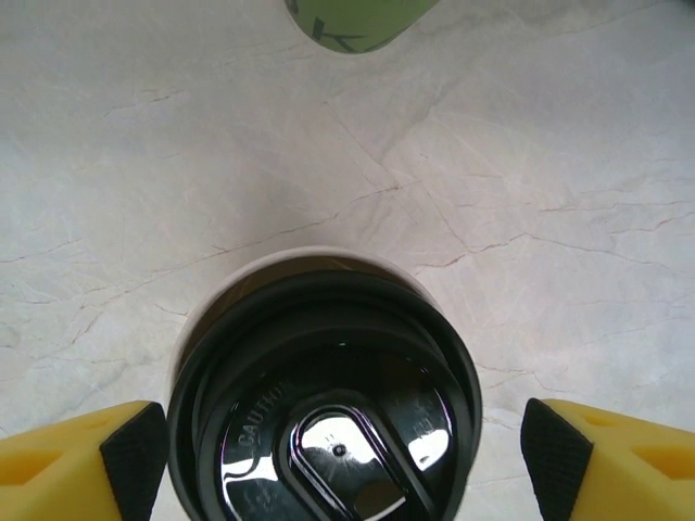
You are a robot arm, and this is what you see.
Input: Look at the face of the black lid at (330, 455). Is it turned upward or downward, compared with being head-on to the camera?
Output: Down
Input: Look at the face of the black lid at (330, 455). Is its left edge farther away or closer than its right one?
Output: Closer
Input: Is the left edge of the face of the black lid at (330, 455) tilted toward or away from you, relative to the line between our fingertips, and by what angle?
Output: Toward by 11 degrees
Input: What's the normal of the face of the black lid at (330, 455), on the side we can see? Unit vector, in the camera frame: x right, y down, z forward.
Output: (0.21, 0.10, -0.97)
